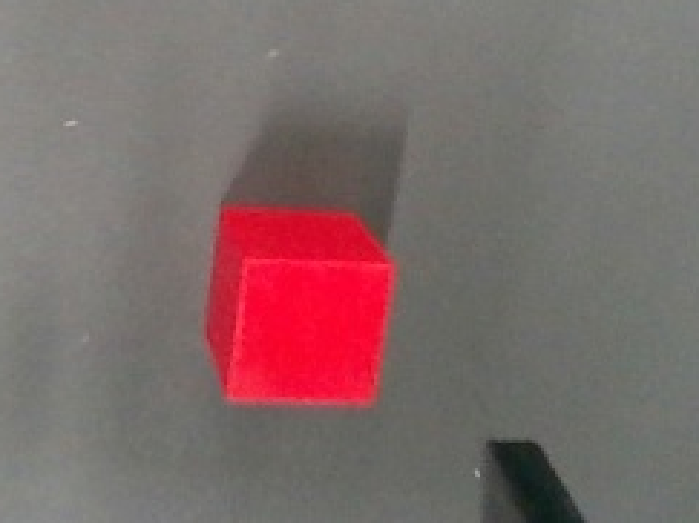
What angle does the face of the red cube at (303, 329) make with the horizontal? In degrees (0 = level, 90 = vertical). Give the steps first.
Normal (right, down, forward): [0.20, 0.33, -0.92]
Up: [0.25, 0.37, -0.90]
Result: 4°
